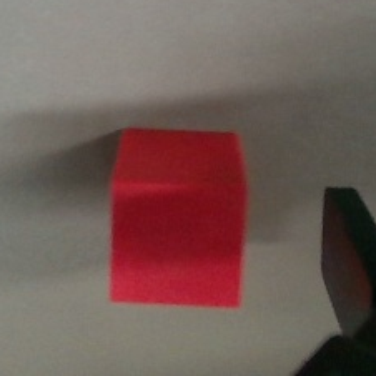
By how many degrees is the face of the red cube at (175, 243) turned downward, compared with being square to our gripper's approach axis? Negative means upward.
2

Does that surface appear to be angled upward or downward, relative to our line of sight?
down

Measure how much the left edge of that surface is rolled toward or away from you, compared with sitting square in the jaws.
away by 3 deg

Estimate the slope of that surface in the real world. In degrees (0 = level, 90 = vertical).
3 deg

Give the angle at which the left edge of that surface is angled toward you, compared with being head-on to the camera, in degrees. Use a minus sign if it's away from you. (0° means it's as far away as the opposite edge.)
-4

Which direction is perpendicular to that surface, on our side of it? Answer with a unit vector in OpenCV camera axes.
[-0.04, 0.42, -0.91]

